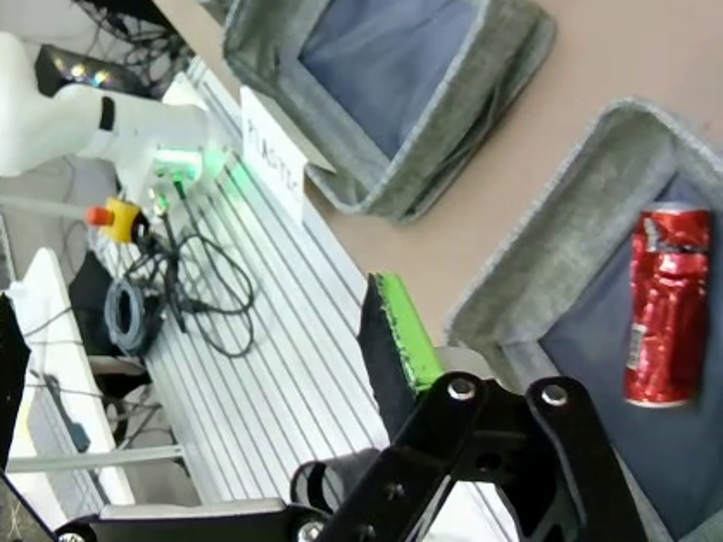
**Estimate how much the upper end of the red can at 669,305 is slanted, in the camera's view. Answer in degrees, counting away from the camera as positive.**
1

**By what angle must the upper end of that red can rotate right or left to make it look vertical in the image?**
Turn it 4 degrees left.

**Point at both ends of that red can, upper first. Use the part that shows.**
673,202 and 658,407

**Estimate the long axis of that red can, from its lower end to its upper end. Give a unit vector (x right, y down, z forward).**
[0.10, -0.99, 0.05]

